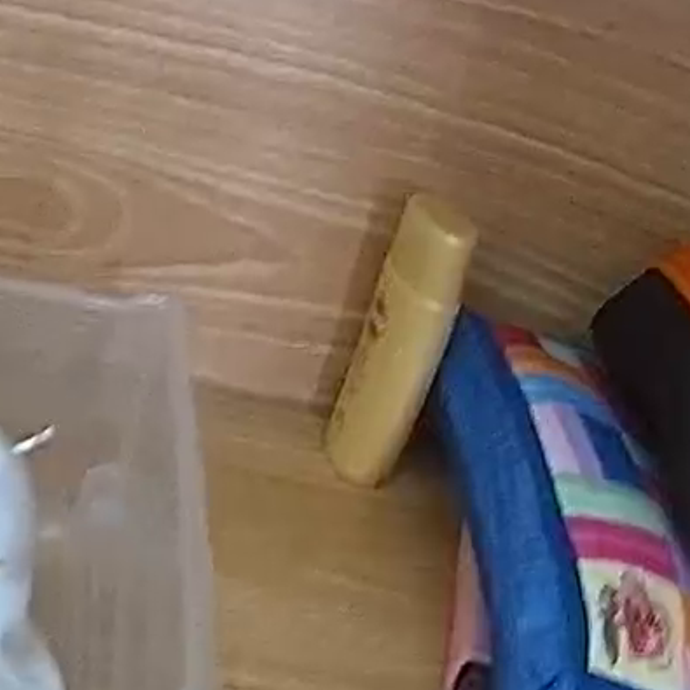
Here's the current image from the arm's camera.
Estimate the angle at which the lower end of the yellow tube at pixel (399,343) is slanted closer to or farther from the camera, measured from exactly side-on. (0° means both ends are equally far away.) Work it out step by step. Ends: lower (348,483); upper (444,202)
Axis, upper to lower (right, down, forward): x=-0.30, y=0.86, z=0.42
Result: 24° farther
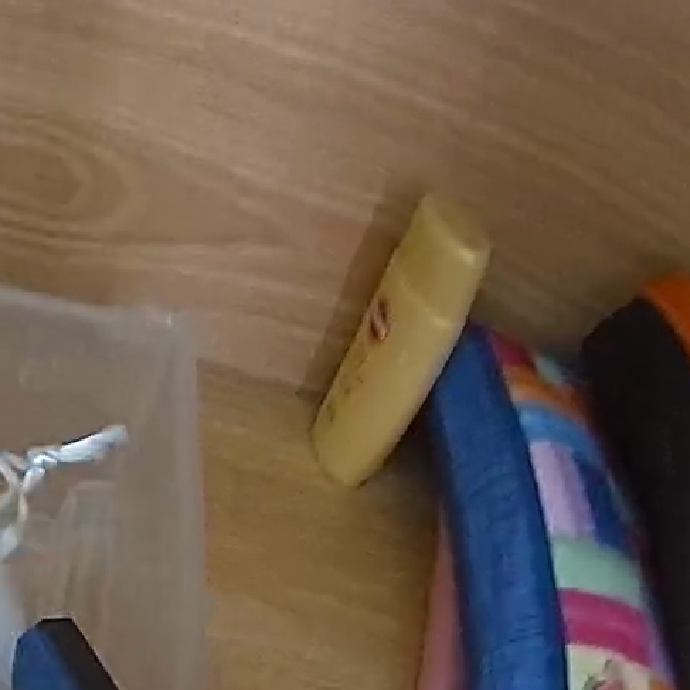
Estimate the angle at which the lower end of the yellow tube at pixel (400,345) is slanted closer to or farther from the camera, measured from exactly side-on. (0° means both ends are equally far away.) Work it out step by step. Ends: lower (332,479); upper (459,206)
Axis, upper to lower (right, down, forward): x=-0.39, y=0.79, z=0.47
Result: 27° farther
